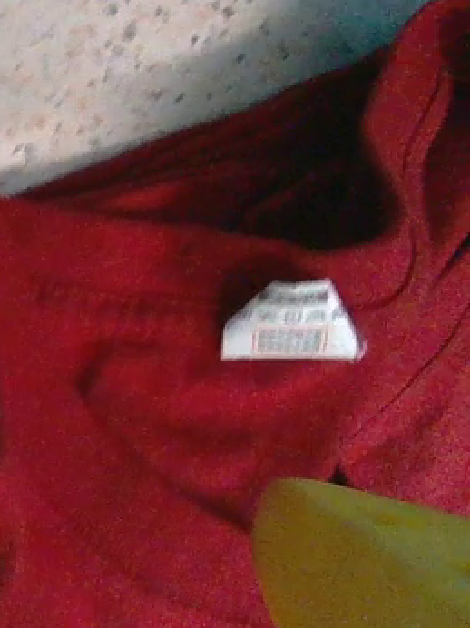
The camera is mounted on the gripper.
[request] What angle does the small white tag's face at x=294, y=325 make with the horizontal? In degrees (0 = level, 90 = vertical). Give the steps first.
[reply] Normal (right, down, forward): x=0.06, y=0.62, z=-0.78
Up: x=0.72, y=0.25, z=-0.65
Result: 45 degrees
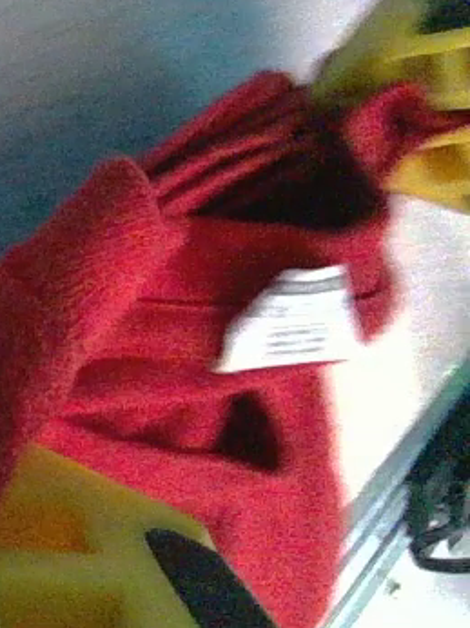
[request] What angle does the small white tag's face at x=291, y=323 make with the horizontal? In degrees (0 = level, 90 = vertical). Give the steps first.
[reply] Normal (right, down, forward): x=0.56, y=0.58, z=-0.59
Up: x=0.85, y=0.29, z=-0.44
Result: 25 degrees
